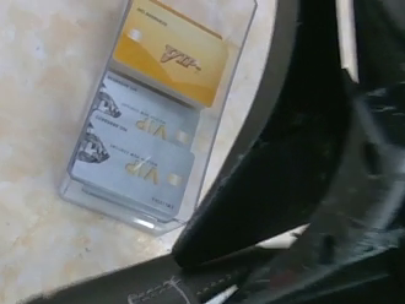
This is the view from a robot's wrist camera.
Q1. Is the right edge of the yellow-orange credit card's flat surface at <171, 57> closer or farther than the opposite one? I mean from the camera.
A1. farther

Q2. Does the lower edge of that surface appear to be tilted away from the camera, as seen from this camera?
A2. nope

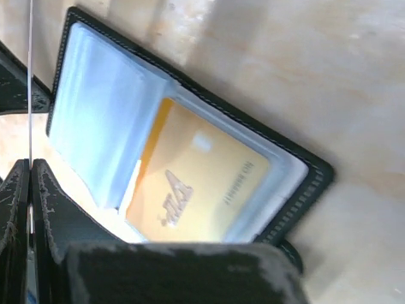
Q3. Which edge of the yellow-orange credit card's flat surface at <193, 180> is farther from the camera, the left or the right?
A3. left

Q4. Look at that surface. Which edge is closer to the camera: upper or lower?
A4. upper

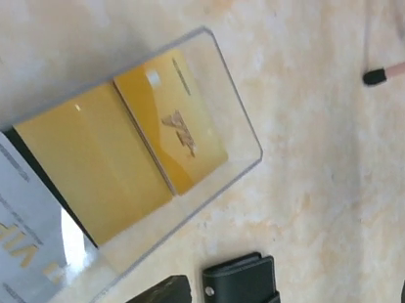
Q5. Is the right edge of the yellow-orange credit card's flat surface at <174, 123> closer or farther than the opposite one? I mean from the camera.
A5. farther

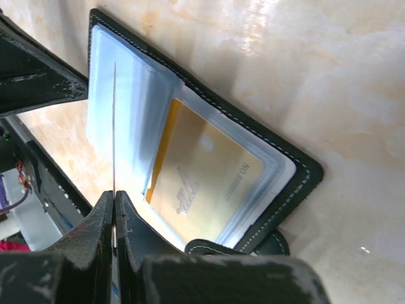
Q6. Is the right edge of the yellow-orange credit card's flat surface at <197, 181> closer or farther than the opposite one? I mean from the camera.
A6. closer

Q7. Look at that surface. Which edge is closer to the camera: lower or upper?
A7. upper

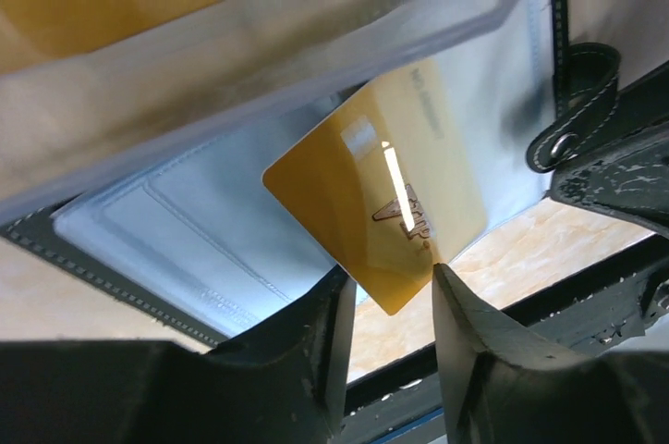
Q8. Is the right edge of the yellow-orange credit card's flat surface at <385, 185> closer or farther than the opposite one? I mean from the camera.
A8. farther

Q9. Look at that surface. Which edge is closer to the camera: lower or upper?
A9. upper

